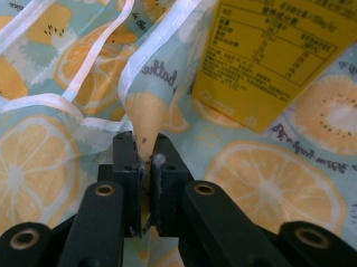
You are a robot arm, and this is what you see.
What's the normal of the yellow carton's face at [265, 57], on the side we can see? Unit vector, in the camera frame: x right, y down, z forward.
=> [-0.49, 0.74, -0.46]
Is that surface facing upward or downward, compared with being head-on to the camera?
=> downward
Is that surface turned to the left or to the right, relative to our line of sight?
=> to the left
